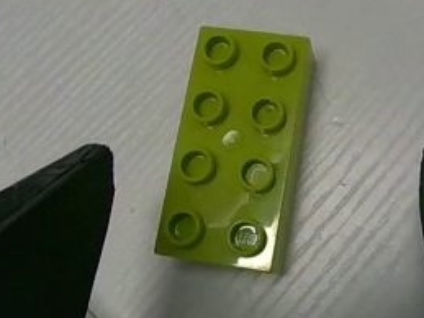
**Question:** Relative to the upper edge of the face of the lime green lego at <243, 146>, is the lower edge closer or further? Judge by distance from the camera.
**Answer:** Closer.

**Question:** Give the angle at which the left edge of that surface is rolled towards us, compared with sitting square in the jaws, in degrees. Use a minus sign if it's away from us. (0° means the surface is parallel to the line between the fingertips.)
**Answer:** -5

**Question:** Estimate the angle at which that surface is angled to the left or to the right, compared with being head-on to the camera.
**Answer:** Left by 9 degrees.

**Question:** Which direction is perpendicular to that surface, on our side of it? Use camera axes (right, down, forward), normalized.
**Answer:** [-0.21, -0.18, -0.96]

